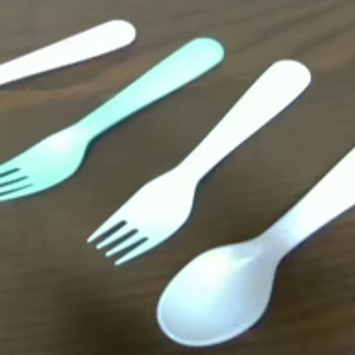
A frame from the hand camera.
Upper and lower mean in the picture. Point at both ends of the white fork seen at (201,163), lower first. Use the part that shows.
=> (106,261) and (297,62)
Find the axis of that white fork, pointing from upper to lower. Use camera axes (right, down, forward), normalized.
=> x=-0.60, y=0.62, z=-0.51
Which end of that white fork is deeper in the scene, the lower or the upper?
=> the upper end
